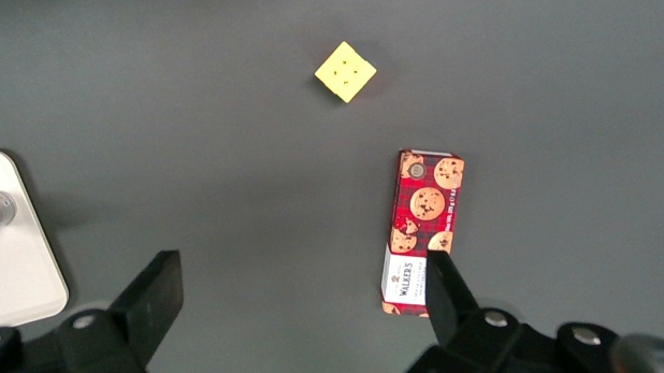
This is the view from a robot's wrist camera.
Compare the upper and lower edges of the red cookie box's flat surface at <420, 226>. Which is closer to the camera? upper
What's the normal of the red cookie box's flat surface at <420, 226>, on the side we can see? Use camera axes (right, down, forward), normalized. x=0.01, y=0.32, z=-0.95
